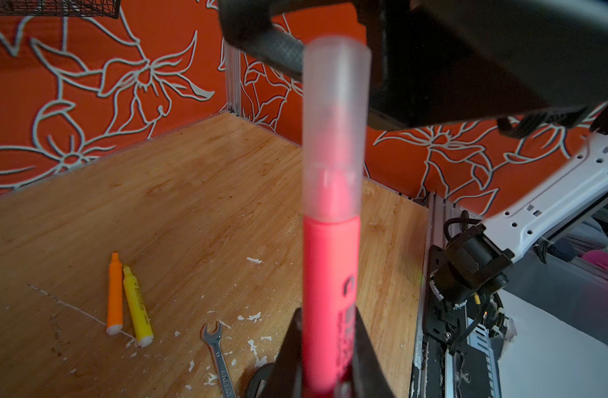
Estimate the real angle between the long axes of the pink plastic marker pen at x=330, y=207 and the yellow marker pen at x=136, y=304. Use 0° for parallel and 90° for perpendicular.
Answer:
60°
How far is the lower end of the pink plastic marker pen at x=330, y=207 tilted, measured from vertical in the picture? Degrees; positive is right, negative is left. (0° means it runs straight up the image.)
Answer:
0
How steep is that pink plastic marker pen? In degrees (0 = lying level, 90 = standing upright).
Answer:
58°
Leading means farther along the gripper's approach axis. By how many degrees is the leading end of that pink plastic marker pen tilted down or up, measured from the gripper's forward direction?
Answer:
74° up
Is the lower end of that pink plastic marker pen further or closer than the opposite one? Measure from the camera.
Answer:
further
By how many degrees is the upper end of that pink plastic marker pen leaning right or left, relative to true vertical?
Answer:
22° left
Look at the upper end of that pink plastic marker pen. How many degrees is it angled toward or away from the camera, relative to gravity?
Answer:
26° away from the camera
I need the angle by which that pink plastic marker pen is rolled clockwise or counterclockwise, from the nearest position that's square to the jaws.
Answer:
1° counterclockwise
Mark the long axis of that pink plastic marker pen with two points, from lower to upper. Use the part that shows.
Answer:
x=332, y=395 and x=330, y=36
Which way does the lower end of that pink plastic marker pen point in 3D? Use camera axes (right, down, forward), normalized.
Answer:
[0.03, 0.98, 0.22]
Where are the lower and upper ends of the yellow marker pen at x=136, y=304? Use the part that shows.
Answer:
x=147, y=345 and x=125, y=265
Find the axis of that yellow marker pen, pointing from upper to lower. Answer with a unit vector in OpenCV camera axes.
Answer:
[0.60, 0.61, -0.51]
